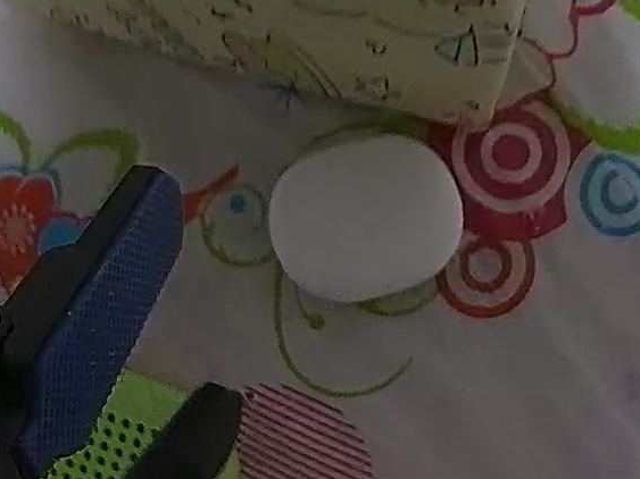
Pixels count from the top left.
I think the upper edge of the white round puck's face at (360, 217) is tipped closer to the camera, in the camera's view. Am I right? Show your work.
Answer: Normal (right, down, forward): x=-0.16, y=-0.19, z=-0.97
Result: no
